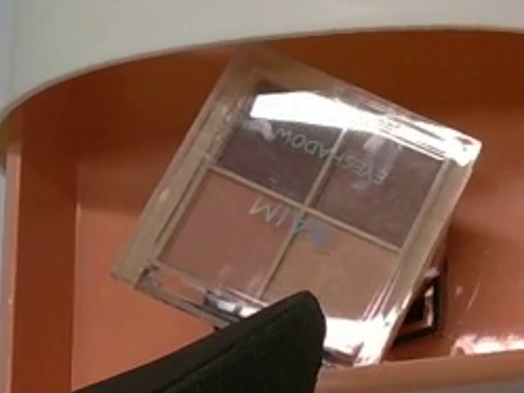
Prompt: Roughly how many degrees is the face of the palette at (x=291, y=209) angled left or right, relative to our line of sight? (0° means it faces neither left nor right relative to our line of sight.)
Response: left by 19 deg

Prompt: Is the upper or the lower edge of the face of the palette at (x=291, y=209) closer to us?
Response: lower

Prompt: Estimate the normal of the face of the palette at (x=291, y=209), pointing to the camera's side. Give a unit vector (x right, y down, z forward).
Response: [-0.34, -0.23, -0.91]

